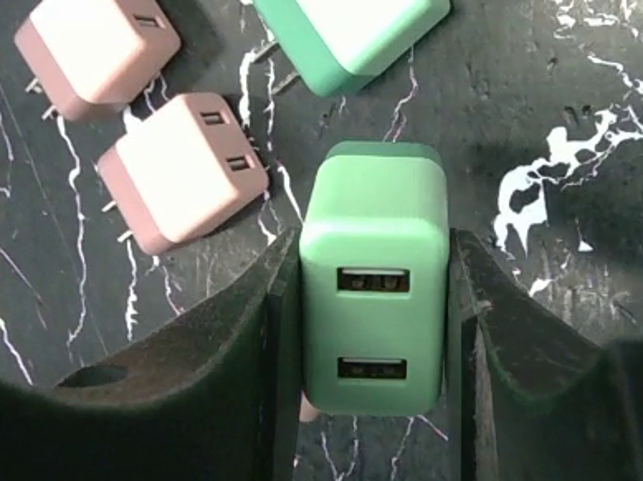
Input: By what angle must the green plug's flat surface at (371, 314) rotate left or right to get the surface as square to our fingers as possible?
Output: Turn it right by 1°.
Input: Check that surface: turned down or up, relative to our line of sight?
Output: Down.
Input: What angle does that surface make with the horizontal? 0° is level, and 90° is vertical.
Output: 25°.
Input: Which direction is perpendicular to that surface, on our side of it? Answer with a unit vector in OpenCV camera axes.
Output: [-0.12, 0.41, -0.90]
